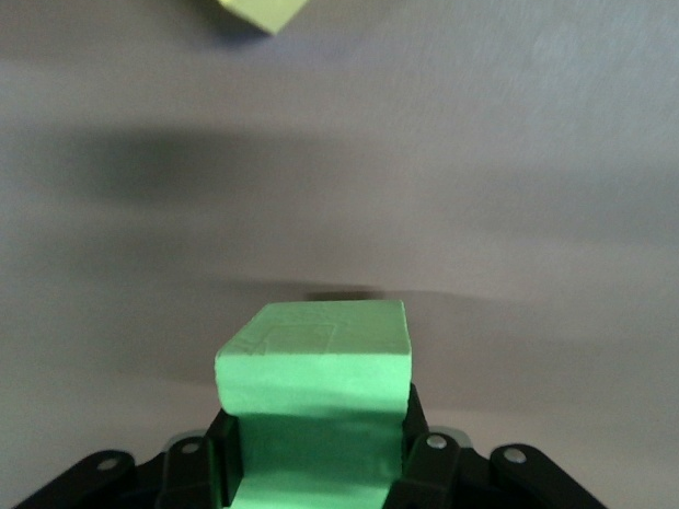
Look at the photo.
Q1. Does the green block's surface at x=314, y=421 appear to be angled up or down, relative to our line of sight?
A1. down

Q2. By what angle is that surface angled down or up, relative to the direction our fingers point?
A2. down by 6°

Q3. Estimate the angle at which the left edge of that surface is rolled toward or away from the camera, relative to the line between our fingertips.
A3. away by 1°

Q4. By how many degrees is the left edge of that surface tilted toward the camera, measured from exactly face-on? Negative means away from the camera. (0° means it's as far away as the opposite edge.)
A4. -6

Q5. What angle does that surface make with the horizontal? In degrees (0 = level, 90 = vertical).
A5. 6°

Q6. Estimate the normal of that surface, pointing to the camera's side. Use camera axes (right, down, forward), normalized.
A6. (-0.05, 0.23, -0.97)

